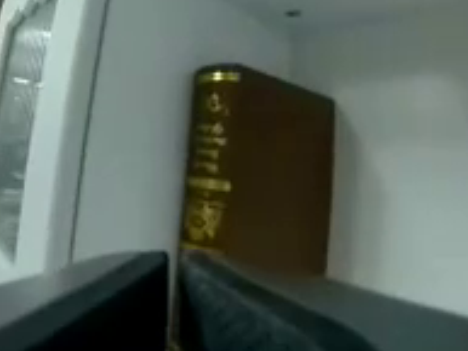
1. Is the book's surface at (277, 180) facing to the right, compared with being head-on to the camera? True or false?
True
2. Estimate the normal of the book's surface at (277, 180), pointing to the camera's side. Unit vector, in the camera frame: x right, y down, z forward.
(0.73, 0.07, -0.68)
